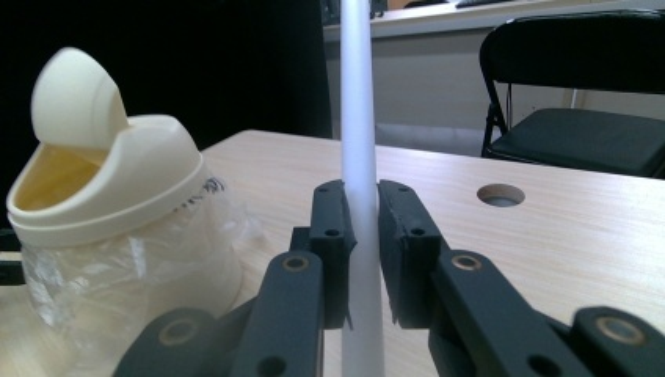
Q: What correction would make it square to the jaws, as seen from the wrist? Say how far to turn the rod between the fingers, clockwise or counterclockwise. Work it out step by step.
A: Ends: upper <352, 0>; lower <368, 376>
Axis, lower to upper (right, down, forward): x=-0.02, y=-0.95, z=0.30
Fingers: x=-0.01, y=-0.31, z=0.95
Result: turn it 1° clockwise
